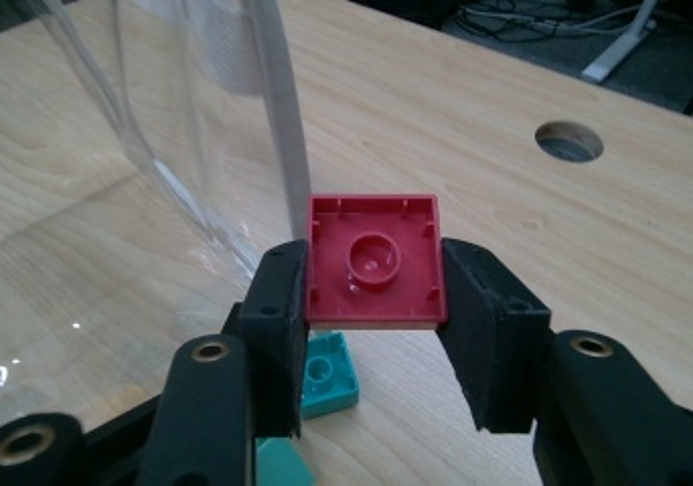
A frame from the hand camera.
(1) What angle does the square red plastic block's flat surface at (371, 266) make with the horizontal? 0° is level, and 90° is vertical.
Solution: 11 degrees
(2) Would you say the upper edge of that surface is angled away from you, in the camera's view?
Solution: yep
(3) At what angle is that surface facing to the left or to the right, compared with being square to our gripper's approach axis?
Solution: 3 degrees left
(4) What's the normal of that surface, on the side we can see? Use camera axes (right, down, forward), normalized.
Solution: x=-0.01, y=-0.45, z=-0.89
